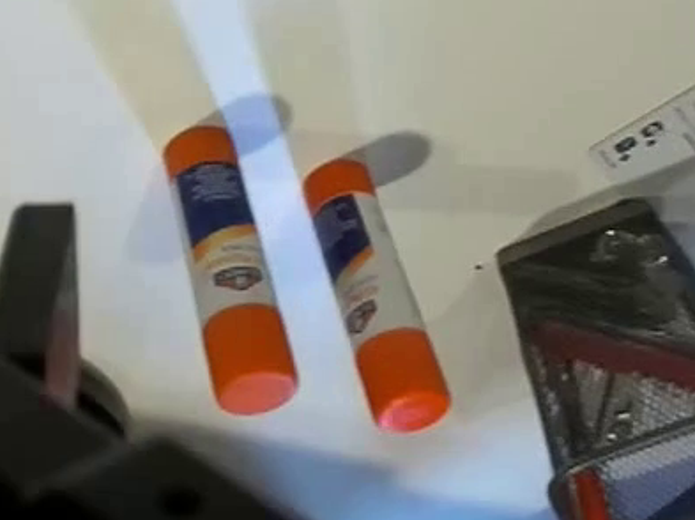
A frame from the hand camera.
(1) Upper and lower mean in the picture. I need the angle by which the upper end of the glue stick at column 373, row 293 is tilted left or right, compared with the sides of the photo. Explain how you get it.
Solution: Ends: upper column 332, row 161; lower column 416, row 430
Result: Left by 17 deg
